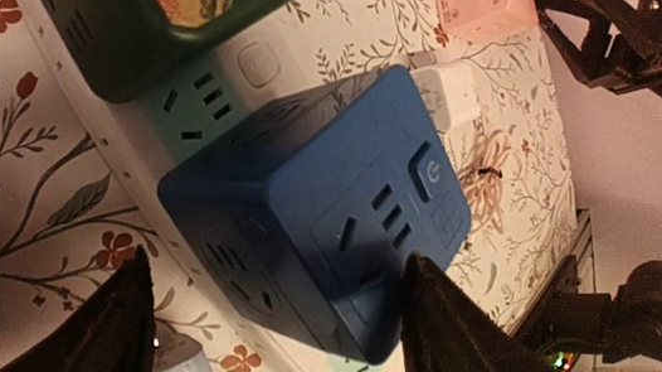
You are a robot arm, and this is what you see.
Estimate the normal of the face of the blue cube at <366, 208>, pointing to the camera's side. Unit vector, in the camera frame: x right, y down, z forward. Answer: x=0.66, y=-0.03, z=-0.75
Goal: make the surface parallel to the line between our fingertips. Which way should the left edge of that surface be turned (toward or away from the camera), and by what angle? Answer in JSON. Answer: {"turn": "away", "degrees": 35}
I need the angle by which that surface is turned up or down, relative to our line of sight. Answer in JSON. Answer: {"direction": "none", "degrees": 0}
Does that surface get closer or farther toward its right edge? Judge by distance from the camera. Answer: farther
